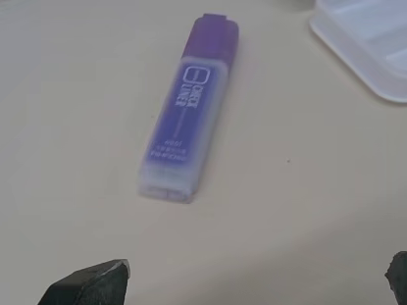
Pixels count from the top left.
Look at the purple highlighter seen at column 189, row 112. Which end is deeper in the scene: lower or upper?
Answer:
the upper end
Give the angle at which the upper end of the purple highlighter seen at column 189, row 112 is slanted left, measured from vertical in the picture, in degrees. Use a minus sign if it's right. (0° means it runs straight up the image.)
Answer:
-17
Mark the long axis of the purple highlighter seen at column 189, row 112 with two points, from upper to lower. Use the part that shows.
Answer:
column 219, row 14 and column 162, row 200
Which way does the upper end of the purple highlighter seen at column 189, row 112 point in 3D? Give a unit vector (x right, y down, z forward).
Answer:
(0.20, -0.76, 0.62)
